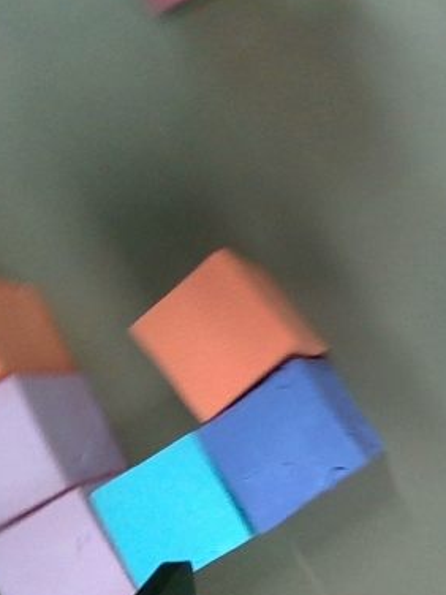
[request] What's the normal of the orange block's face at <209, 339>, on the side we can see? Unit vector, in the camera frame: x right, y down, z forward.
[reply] [-0.39, -0.15, -0.91]
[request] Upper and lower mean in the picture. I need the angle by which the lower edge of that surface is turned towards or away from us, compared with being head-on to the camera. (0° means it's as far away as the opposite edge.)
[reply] towards by 5 degrees
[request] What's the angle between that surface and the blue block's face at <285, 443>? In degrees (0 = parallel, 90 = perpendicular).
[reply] 2 degrees
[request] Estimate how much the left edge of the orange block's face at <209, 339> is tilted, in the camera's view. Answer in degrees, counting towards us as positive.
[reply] -24
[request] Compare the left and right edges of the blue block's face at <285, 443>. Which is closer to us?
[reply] right
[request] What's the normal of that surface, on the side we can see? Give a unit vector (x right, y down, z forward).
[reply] [-0.37, -0.13, -0.92]
